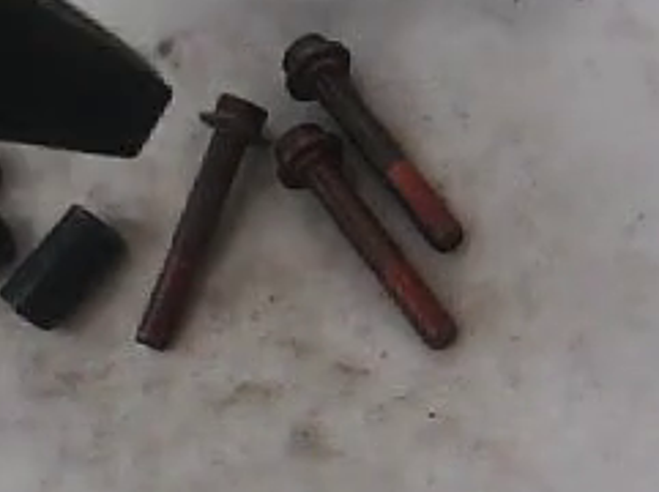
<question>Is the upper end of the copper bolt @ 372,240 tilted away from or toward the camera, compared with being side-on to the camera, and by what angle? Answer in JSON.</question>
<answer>{"direction": "away", "degrees": 25}</answer>
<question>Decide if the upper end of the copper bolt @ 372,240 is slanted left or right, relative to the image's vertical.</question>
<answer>left</answer>
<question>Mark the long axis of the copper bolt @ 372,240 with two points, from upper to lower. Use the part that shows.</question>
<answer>289,132 and 452,345</answer>
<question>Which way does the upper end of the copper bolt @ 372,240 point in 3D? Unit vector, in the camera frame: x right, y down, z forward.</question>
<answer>x=-0.54, y=-0.72, z=0.44</answer>
